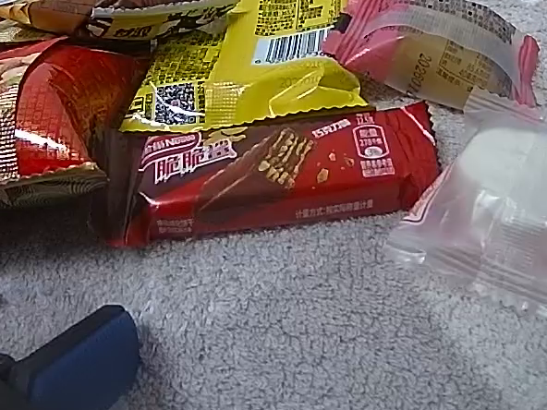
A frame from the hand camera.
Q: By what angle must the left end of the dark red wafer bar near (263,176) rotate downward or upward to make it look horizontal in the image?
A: Turn it upward by 8 degrees
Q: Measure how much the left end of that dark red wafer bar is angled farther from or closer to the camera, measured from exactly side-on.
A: Farther from the camera by 2 degrees
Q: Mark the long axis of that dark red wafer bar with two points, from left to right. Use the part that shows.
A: (90,202) and (436,151)
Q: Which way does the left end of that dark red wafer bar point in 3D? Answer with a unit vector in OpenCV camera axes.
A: [-0.99, 0.15, 0.03]
